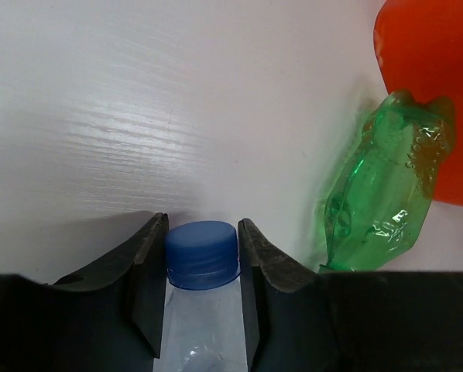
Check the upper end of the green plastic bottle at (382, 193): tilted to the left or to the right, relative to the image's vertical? to the right
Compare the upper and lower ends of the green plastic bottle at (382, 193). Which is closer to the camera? the lower end
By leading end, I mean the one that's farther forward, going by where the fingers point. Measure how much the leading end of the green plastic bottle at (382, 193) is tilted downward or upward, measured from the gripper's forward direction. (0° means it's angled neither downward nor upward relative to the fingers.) 30 degrees upward
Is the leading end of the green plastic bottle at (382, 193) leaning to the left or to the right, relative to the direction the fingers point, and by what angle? 31 degrees to the right
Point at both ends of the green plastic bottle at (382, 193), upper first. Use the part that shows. (424, 93) and (343, 282)
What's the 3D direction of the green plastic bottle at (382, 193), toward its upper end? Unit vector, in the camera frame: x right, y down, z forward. (0.45, -0.88, 0.16)
